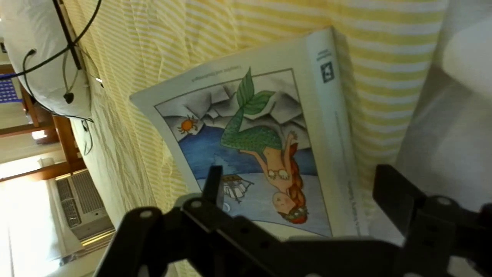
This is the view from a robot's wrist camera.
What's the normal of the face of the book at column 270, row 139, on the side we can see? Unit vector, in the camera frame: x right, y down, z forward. x=-0.52, y=0.44, z=-0.73
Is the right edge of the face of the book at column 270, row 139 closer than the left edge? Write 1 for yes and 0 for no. 1
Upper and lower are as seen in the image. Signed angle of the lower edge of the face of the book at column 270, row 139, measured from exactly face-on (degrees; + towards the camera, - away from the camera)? -30
